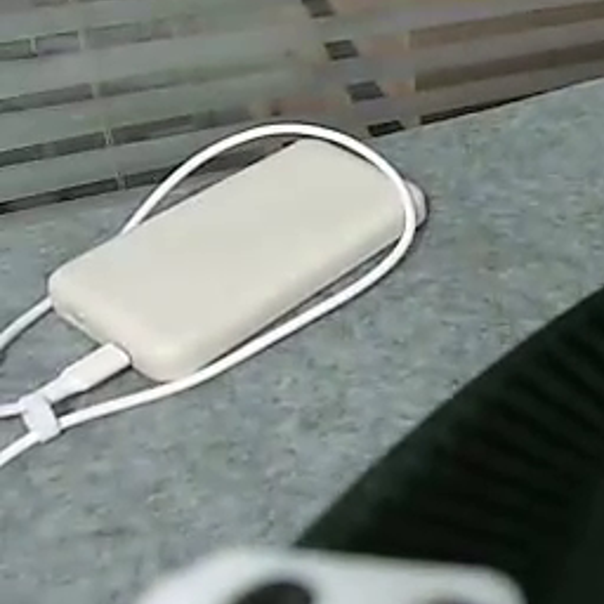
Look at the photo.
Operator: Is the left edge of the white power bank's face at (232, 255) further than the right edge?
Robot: Yes.
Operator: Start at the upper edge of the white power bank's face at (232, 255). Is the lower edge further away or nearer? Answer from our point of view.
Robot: Nearer.
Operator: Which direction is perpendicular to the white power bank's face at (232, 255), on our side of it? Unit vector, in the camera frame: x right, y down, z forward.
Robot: [-0.15, -0.75, -0.64]
